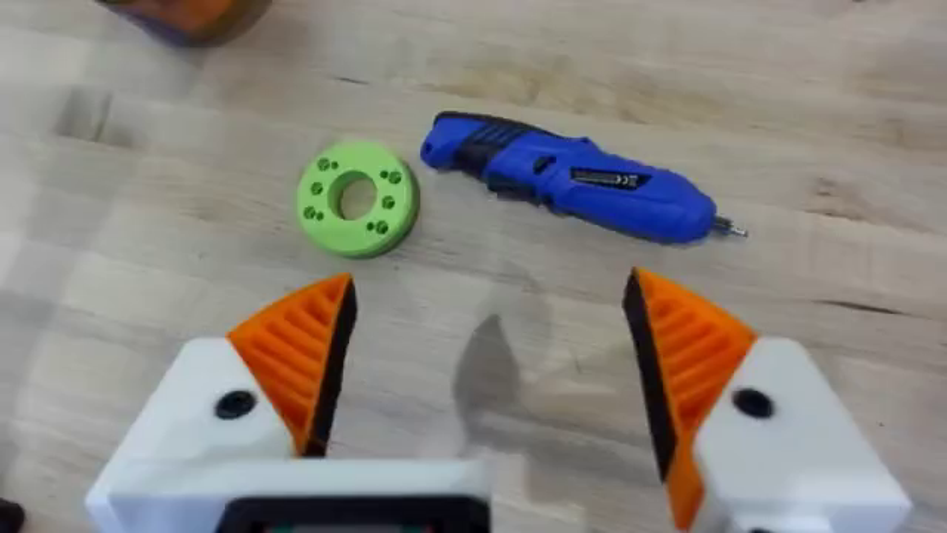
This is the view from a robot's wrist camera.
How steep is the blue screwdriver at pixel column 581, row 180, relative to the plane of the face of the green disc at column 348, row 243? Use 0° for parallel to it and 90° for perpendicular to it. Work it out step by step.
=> Ends: right column 746, row 237; left column 427, row 128
Axis, left to right (right, down, forward): [0.90, 0.36, -0.23]
Other normal: [-0.15, -0.17, -0.97]
Result: 2°.
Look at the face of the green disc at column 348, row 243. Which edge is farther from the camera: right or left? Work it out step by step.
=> Normal (right, down, forward): [-0.15, -0.17, -0.97]
Result: The left edge.
